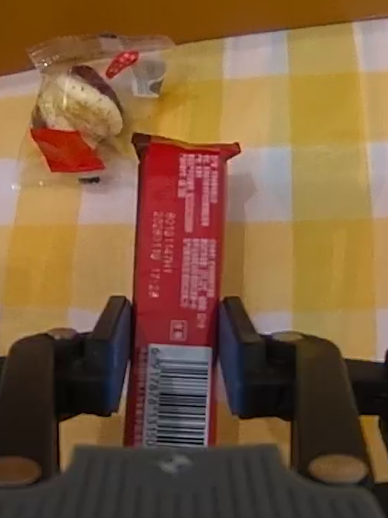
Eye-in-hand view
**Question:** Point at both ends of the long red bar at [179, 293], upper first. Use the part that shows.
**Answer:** [189, 137] and [169, 447]

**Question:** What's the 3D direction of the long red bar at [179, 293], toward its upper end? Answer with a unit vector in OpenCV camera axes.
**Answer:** x=0.06, y=-0.98, z=0.17

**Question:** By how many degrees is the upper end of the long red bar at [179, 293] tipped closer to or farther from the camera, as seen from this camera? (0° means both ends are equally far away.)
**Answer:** 7° farther

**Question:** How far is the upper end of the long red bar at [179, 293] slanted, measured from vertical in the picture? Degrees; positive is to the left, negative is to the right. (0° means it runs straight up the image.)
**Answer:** -4

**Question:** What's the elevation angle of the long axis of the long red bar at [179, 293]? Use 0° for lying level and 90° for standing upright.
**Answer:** 5°

